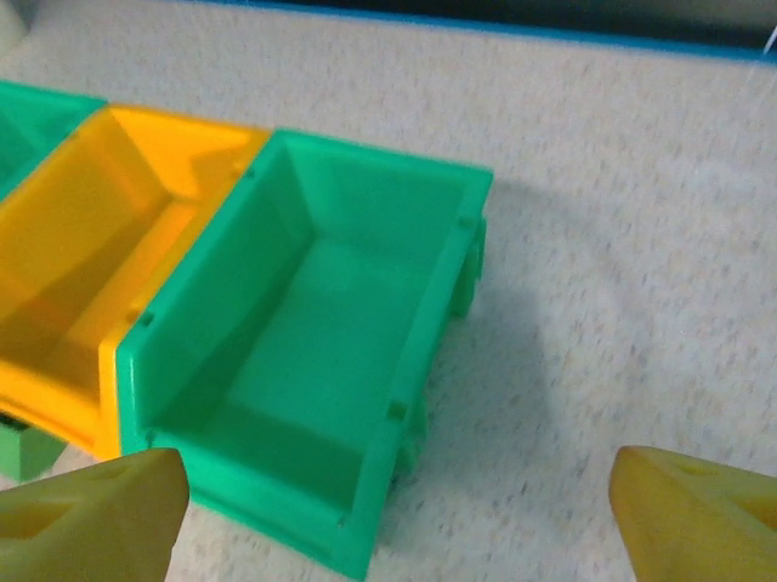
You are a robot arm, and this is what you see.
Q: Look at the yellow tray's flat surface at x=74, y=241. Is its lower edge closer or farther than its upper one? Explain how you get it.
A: Normal (right, down, forward): (0.90, 0.27, -0.35)
Result: Farther.
